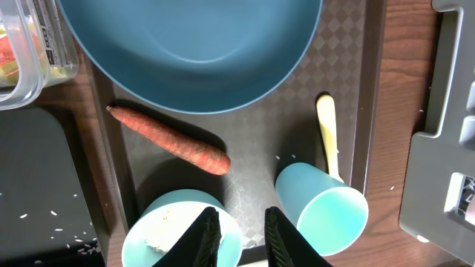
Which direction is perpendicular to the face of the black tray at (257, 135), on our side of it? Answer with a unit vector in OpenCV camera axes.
(0.22, 0.28, -0.94)
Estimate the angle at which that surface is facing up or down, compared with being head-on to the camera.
Down by 17 degrees.
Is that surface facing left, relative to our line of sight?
Nope.
